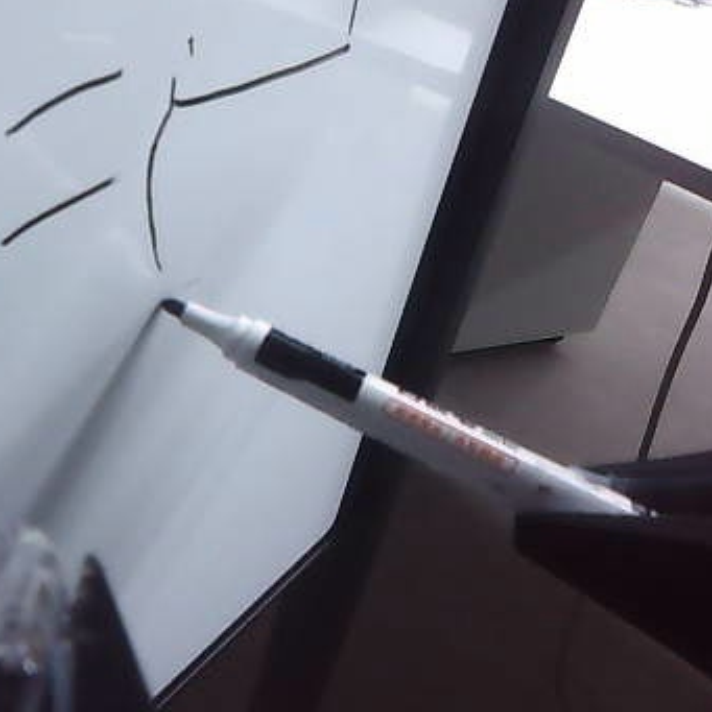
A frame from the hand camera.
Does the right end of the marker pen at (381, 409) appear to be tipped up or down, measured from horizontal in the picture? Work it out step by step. Ends: right (638, 535); left (162, 302)
Result: Down.
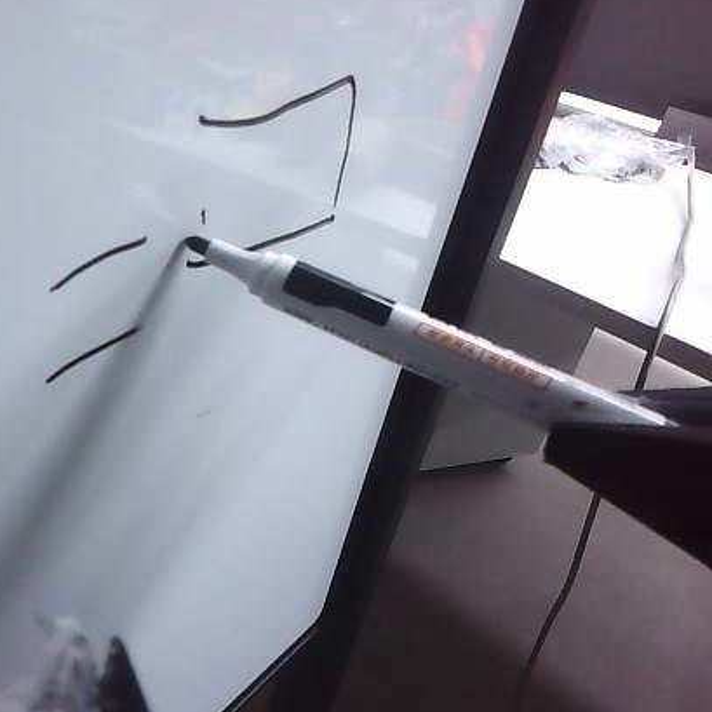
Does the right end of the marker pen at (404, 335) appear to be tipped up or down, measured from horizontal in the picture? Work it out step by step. Ends: right (662, 446); left (186, 242)
Result: Down.
